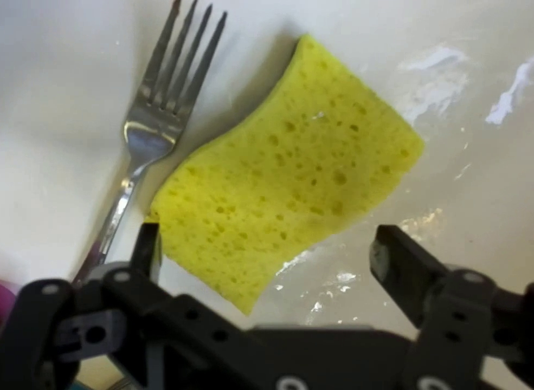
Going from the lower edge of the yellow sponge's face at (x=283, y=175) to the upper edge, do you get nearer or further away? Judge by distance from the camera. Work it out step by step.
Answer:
Normal (right, down, forward): [0.11, 0.28, -0.95]
Result: nearer
